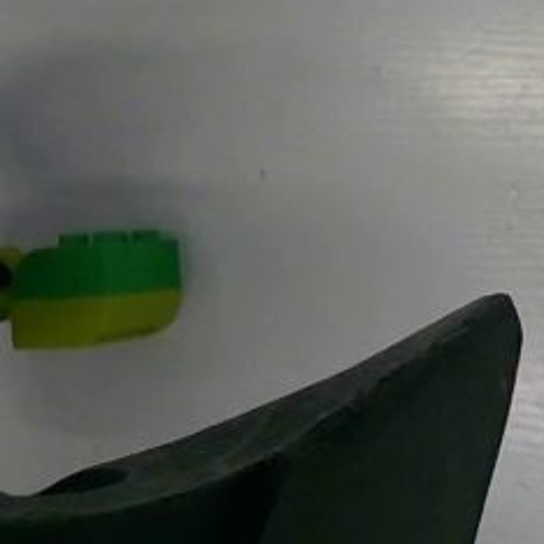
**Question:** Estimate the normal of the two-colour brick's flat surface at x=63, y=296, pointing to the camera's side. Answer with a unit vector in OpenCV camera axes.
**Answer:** x=-0.66, y=0.09, z=-0.74

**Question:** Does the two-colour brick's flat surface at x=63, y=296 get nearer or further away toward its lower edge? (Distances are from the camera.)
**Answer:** further away

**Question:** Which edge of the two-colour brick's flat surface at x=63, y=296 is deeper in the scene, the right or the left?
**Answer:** left

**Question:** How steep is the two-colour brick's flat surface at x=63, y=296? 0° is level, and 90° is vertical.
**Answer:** 1 degree

